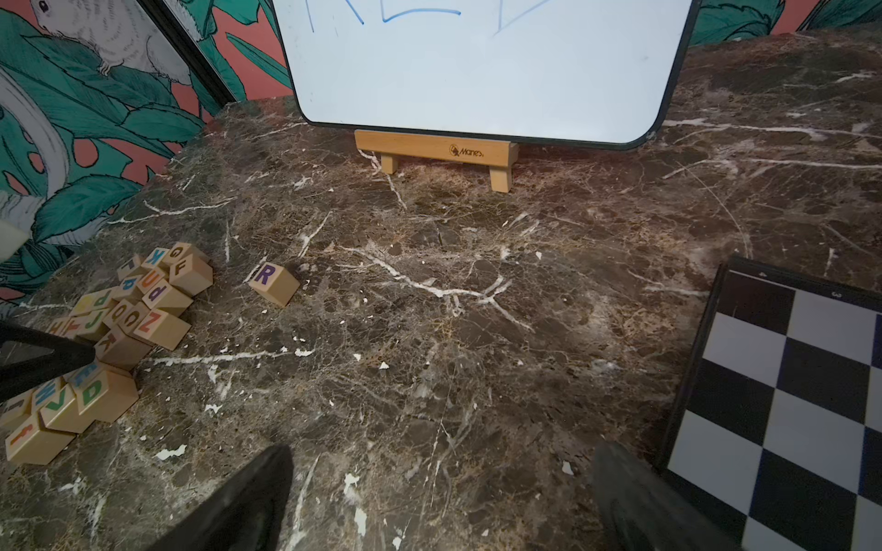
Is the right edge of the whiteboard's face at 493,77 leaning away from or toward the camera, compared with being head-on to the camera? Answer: toward the camera
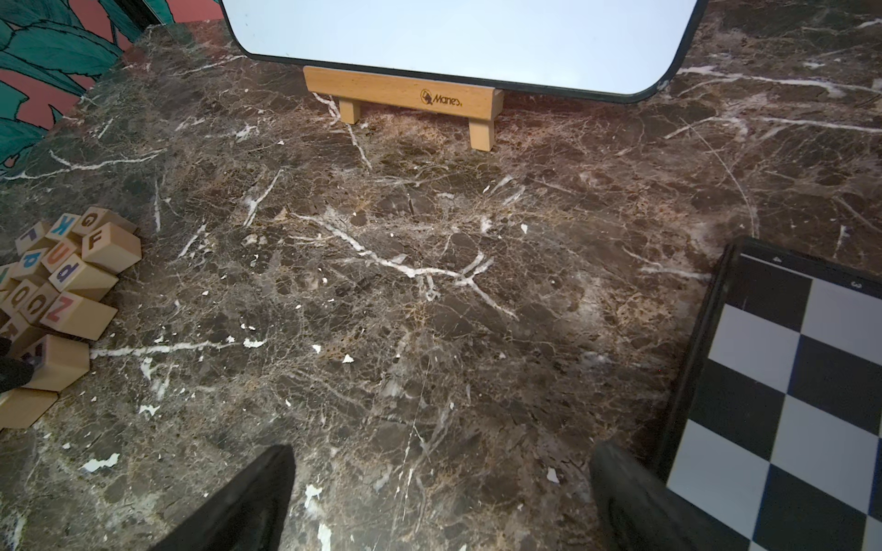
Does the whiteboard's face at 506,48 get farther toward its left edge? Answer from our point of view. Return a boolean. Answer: true
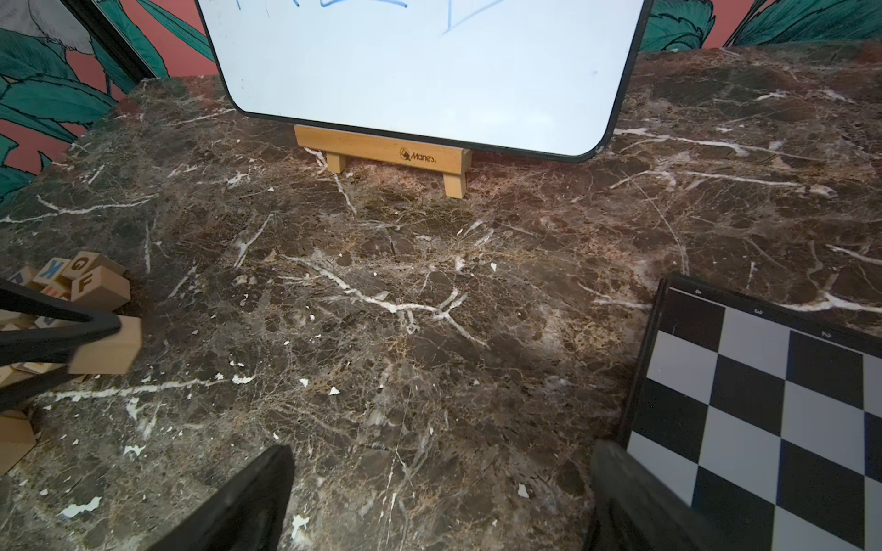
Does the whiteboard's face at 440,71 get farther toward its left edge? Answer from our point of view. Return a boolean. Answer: true
